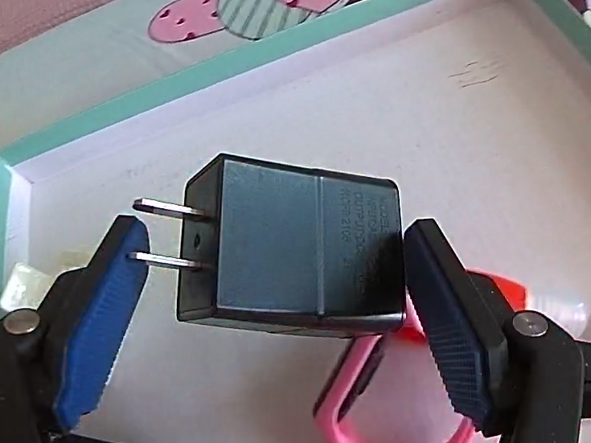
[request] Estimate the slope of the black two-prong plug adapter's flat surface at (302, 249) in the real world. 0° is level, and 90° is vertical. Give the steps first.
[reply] Normal (right, down, forward): (0.37, -0.27, -0.89)
Up: (-0.24, -0.40, -0.88)
Result: 36°
